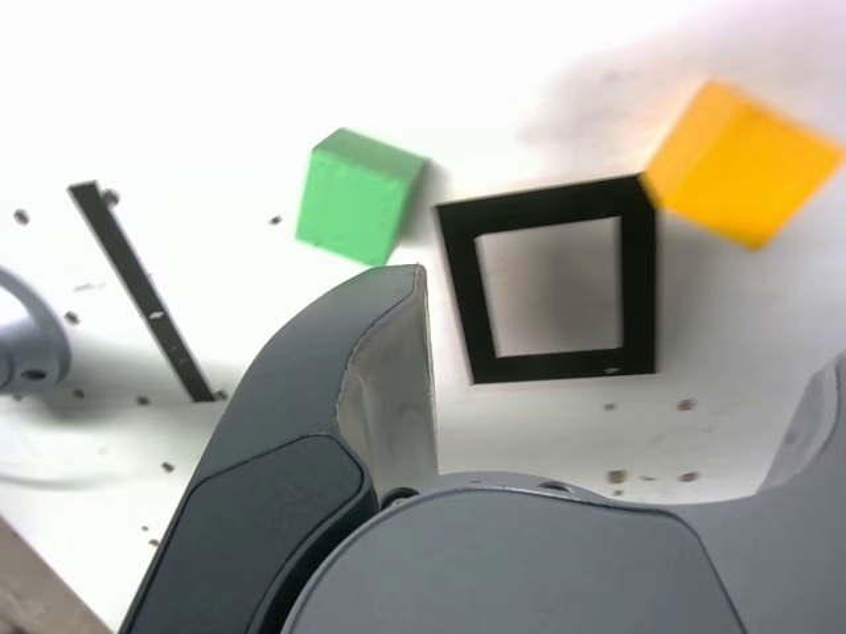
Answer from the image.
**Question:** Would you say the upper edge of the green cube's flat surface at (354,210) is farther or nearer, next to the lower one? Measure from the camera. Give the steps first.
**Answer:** Normal (right, down, forward): [-0.16, 0.51, -0.84]
Result: Nearer.

